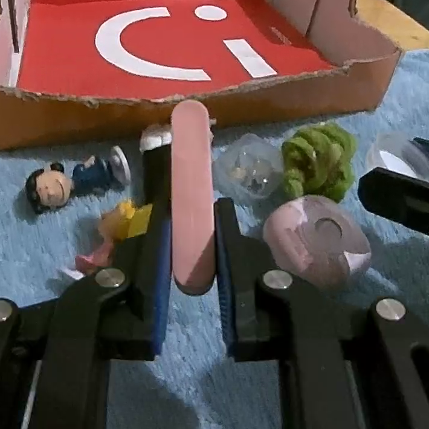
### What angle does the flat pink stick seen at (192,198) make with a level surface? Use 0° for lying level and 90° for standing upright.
22°.

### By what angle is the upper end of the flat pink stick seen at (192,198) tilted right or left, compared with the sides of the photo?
1° left.

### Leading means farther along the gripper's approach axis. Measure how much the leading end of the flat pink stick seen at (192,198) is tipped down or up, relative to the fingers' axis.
48° up.

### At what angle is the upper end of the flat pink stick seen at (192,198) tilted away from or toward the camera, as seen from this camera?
15° away from the camera.

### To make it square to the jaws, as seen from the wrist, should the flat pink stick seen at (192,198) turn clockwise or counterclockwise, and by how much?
Turn it 1° clockwise.

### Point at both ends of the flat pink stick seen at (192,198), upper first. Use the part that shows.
(191,100) and (194,295)

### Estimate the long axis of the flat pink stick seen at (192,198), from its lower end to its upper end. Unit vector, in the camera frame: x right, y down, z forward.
[-0.03, -0.98, 0.20]

